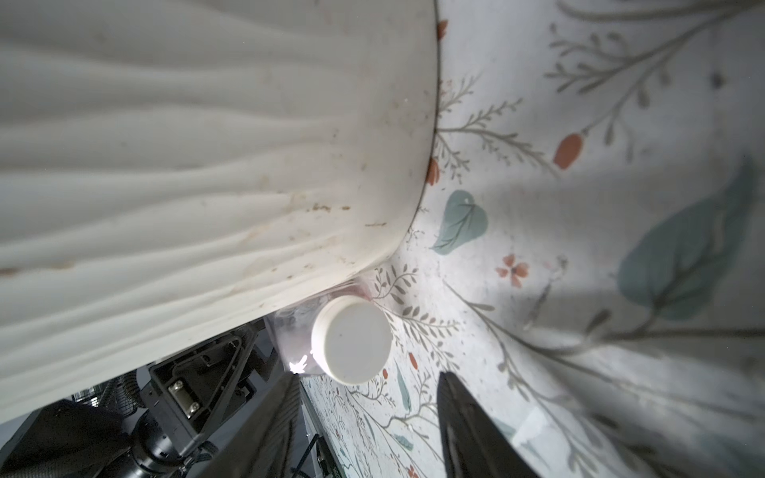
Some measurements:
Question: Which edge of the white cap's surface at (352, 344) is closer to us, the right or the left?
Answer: the left edge

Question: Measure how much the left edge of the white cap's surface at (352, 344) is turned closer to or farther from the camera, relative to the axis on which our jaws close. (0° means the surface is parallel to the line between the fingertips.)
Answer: closer to the camera by 23°

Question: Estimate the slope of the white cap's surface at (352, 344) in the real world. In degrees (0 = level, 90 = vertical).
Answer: 87°

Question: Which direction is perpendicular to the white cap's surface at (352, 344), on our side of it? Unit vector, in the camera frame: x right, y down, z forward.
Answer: (0.45, -0.06, -0.89)

